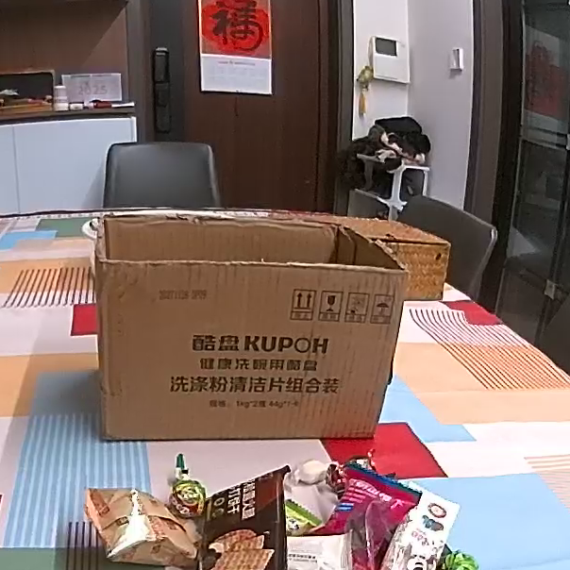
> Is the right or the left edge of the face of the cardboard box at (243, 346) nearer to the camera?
The left edge
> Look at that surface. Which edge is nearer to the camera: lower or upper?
The upper edge
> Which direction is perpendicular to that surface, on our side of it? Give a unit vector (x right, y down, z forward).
x=0.24, y=0.35, z=-0.91
